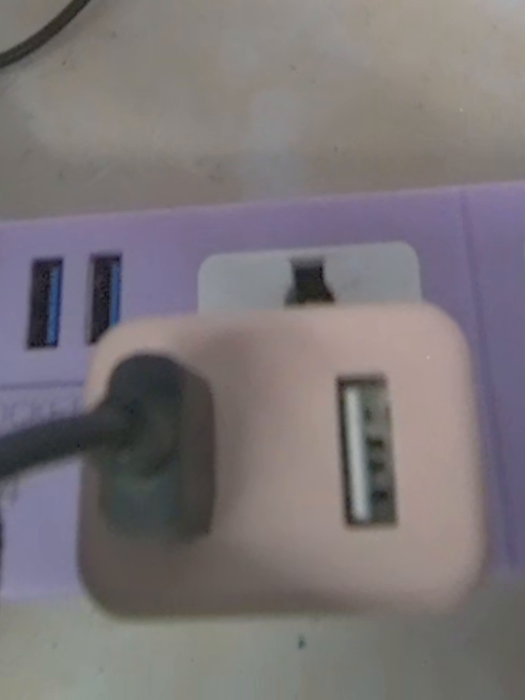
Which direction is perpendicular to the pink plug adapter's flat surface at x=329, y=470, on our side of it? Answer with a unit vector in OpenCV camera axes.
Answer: x=-0.10, y=-0.03, z=-0.99
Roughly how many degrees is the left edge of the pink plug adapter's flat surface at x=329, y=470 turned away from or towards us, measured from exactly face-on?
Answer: Away by 2 degrees
